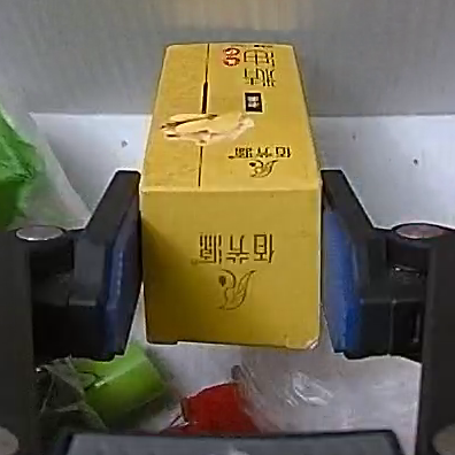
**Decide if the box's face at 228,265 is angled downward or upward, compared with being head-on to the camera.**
down

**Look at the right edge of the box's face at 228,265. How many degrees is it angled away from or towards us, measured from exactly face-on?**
3° towards

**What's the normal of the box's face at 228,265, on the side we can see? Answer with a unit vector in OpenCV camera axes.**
x=-0.05, y=0.35, z=-0.94

